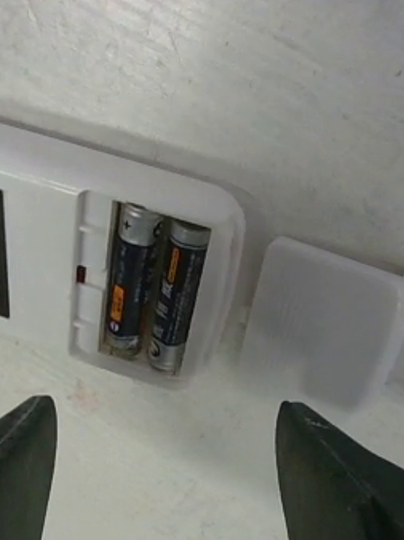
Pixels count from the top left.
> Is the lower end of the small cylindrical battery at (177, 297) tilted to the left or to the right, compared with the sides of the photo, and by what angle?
11 deg to the left
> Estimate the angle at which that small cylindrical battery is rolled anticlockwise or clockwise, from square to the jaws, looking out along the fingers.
8 deg clockwise
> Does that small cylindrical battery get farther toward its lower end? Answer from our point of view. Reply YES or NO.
YES
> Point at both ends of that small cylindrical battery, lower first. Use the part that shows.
(163, 371) and (191, 223)
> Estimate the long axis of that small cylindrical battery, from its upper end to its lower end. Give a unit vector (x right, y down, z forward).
(-0.17, 0.80, 0.58)
